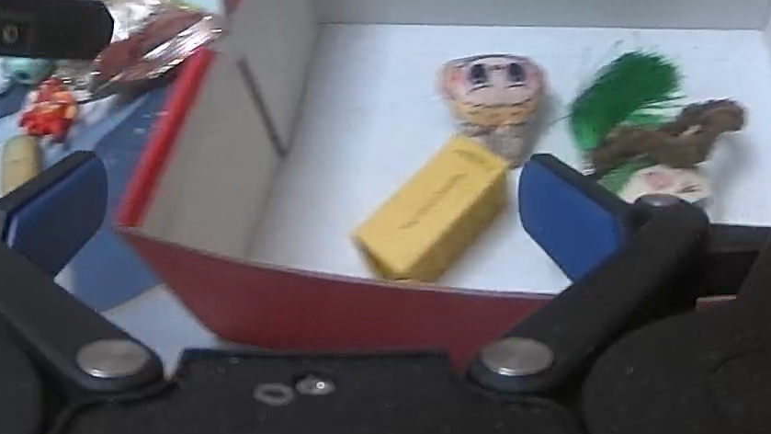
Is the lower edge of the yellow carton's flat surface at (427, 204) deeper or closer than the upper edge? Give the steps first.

Normal (right, down, forward): (-0.13, -0.49, -0.86)
Result: Closer.

